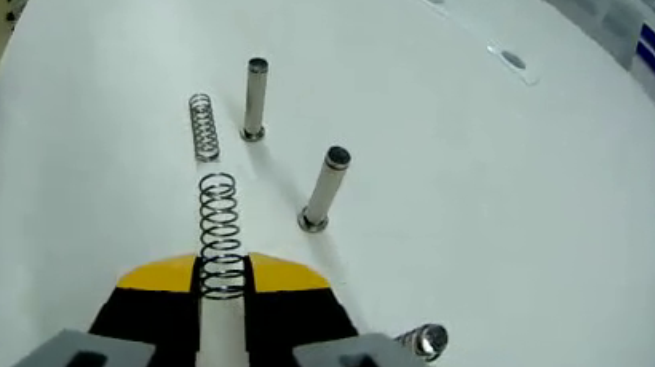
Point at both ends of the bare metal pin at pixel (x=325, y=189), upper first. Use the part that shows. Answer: (x=342, y=148) and (x=307, y=231)
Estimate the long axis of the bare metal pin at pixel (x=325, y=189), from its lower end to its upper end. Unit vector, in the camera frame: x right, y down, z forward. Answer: [0.23, -0.57, -0.79]
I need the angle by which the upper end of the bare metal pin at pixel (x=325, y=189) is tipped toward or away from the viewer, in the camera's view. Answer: toward by 54°
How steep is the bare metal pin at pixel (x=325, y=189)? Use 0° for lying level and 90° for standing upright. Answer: 90°
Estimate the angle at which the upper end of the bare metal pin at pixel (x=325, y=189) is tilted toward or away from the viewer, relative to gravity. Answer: 0°
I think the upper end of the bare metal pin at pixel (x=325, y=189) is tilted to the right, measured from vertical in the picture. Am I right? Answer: yes
